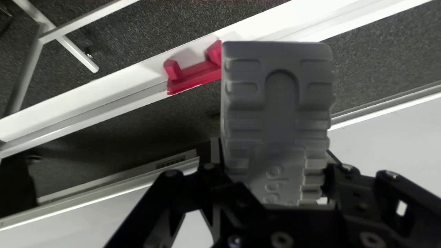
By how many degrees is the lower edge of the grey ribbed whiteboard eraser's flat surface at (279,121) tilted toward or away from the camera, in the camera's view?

Away from the camera by 10 deg

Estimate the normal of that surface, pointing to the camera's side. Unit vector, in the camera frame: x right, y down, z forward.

(0.06, 0.18, -0.98)

